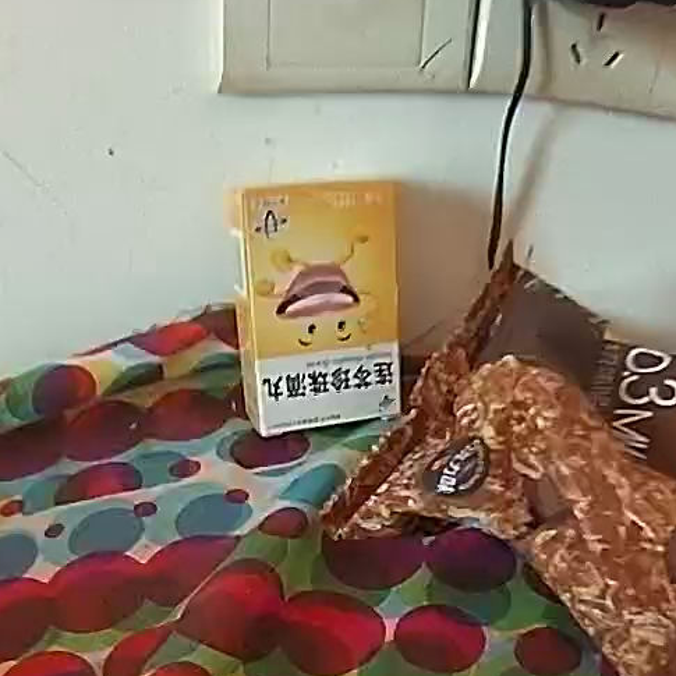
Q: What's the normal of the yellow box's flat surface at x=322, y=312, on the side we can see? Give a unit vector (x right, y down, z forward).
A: (0.27, 0.19, -0.95)
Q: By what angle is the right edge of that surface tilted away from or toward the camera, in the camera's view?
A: Away from the camera by 15°
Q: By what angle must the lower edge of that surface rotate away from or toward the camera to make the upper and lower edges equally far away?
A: Turn it toward the camera by 9°
